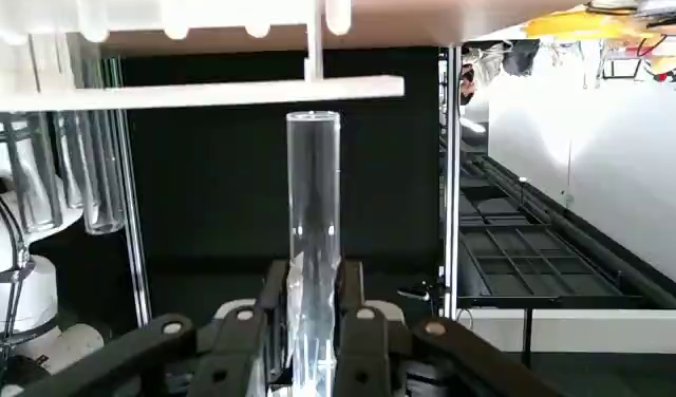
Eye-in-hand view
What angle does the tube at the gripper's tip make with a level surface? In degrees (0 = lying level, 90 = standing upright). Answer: 83°
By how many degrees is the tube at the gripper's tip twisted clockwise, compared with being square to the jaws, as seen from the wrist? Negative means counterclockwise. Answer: 1
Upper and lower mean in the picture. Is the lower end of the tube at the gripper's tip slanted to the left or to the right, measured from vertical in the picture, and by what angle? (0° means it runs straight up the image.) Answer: 0°
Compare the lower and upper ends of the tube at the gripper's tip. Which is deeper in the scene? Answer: lower
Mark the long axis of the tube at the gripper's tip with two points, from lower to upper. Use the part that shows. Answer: (312, 396) and (313, 112)
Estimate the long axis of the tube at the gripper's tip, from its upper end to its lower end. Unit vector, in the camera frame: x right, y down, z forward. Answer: (-0.01, 0.98, 0.17)
